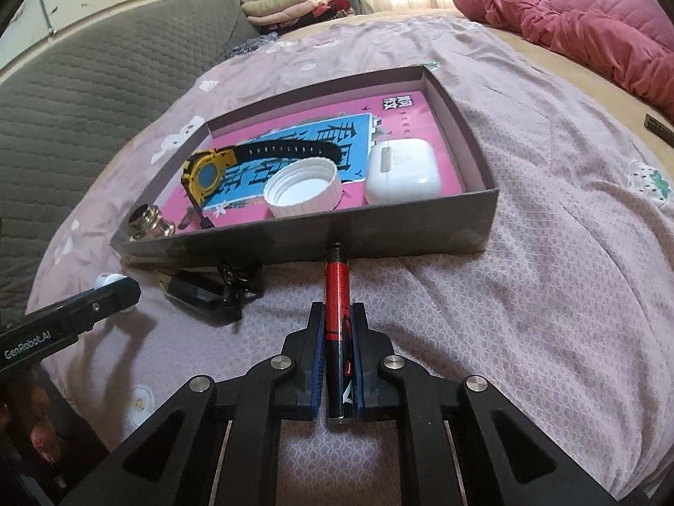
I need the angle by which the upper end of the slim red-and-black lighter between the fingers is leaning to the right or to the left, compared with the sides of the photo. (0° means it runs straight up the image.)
0°
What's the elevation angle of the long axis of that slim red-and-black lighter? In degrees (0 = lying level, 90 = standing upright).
1°
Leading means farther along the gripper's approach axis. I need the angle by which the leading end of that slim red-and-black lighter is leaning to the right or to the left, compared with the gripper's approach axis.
left by 1°
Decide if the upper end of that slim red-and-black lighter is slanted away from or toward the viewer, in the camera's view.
away
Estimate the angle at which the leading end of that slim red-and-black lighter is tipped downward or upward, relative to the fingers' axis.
up by 36°
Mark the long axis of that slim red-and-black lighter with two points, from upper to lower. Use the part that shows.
338,243 and 339,422
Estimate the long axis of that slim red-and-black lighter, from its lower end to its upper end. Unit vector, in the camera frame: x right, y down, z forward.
[0.00, -0.81, 0.59]
